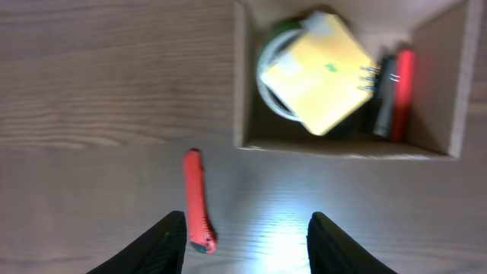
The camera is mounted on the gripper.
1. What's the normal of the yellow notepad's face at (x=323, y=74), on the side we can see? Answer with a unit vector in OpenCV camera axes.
x=-0.18, y=0.09, z=-0.98
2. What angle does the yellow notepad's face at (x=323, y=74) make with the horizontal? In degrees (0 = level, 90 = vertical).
1 degree
